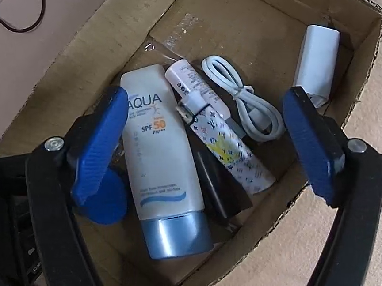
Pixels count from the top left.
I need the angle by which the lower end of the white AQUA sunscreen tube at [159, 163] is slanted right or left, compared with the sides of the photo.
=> 10 deg right
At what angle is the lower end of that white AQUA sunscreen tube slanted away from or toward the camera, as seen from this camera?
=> 11 deg toward the camera
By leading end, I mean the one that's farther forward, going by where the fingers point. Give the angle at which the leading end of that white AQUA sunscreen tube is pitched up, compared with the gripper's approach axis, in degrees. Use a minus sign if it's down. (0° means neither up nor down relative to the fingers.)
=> 37
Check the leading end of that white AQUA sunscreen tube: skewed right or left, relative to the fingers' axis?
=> left
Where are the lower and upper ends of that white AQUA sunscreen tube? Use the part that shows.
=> [179, 257] and [145, 66]
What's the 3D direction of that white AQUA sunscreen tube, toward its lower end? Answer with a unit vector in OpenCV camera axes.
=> (0.19, 0.96, -0.22)
